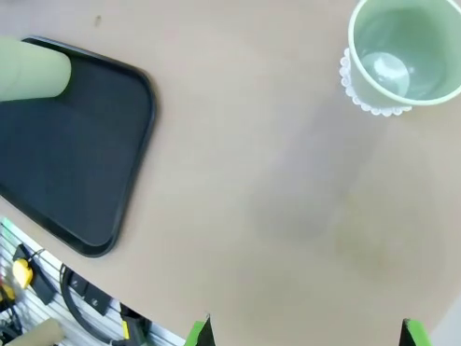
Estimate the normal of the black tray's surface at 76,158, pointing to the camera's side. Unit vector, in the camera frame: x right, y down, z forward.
[-0.29, 0.10, -0.95]
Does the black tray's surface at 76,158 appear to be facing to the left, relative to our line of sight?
Yes.
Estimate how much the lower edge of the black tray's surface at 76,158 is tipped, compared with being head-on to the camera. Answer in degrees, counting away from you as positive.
6
